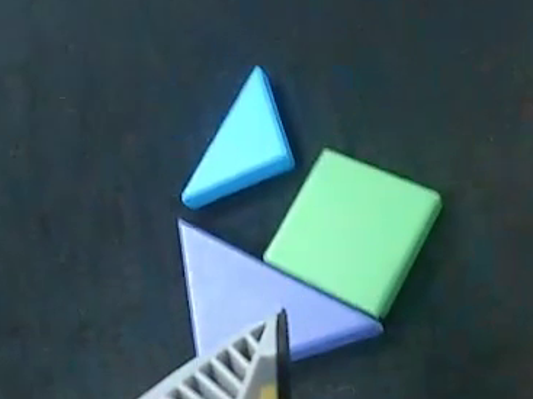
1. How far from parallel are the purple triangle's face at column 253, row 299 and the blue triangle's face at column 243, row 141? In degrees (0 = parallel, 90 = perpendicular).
2 degrees
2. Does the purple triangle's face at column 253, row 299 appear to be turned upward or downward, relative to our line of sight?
up
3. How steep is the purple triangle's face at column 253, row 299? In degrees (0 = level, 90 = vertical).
0 degrees
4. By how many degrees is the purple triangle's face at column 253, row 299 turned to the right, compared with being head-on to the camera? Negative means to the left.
-22
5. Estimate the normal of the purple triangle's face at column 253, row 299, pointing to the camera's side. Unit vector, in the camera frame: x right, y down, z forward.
x=-0.35, y=-0.39, z=-0.85
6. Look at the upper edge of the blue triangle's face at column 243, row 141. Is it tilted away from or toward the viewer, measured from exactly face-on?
away
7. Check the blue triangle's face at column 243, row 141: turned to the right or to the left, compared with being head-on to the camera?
left
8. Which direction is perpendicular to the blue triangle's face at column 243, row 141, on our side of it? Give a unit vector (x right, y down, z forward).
x=-0.37, y=-0.37, z=-0.85
